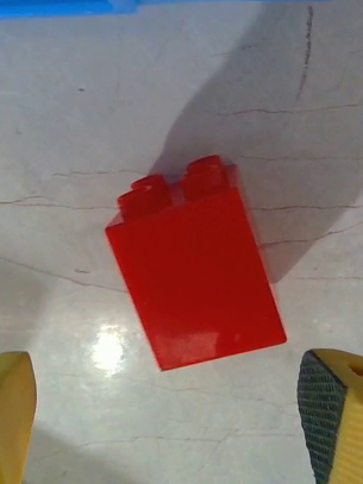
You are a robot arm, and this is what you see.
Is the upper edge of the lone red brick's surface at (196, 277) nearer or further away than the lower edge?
Nearer.

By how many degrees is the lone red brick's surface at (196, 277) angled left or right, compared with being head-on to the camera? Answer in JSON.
{"direction": "left", "degrees": 2}

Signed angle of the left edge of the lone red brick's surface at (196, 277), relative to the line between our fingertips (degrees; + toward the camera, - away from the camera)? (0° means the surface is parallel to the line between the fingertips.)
-6

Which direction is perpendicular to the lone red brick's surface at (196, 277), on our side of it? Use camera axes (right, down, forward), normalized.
[-0.07, 0.36, -0.93]

